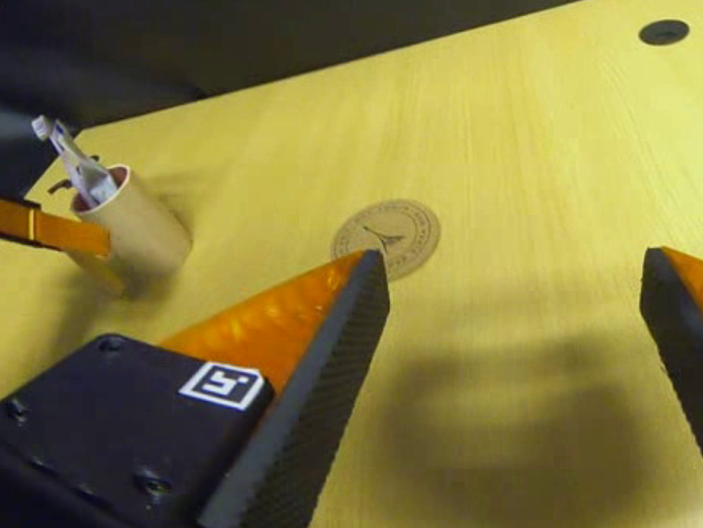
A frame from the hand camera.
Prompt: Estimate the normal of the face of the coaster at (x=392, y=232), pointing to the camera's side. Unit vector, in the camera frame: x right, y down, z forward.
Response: [-0.45, -0.57, -0.69]

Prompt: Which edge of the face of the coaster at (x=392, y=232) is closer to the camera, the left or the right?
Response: Right.

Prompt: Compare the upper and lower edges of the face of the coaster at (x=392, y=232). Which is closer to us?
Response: Lower.

